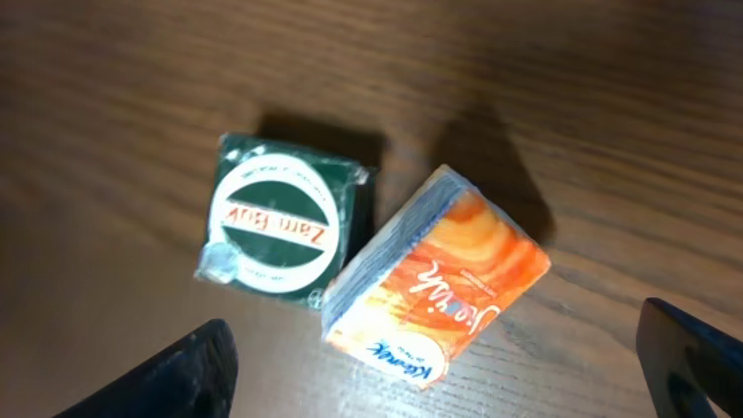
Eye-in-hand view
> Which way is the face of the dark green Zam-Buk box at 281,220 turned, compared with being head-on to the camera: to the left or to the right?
left
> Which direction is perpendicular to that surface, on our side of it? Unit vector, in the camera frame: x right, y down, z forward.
(-0.28, 0.10, -0.95)
